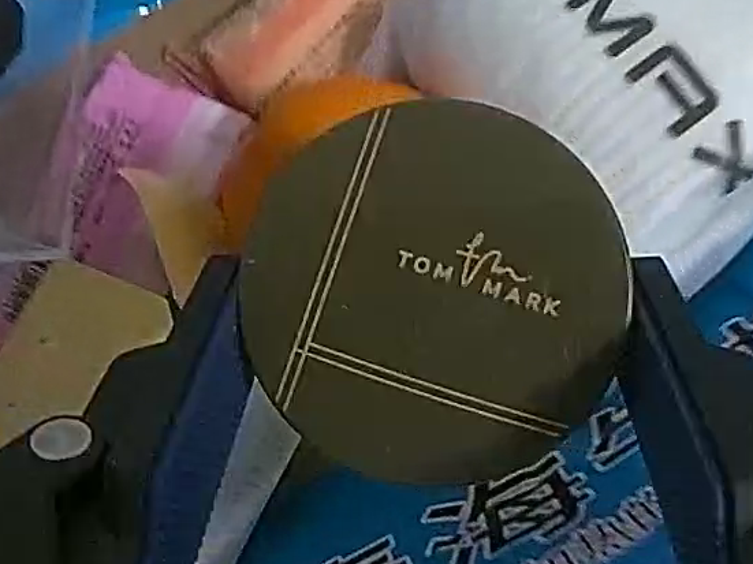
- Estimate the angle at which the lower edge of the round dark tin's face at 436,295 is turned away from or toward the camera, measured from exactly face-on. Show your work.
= Normal (right, down, forward): [-0.11, 0.01, -0.99]
Result: away by 2°
